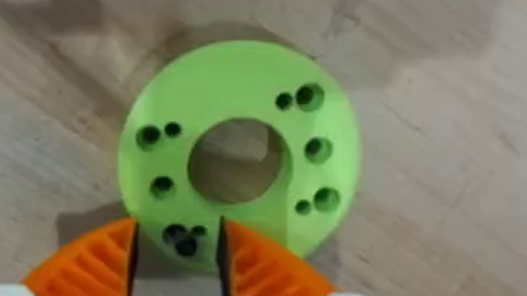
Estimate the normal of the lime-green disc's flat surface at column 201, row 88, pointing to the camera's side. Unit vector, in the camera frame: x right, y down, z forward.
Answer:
(0.24, 0.23, -0.94)
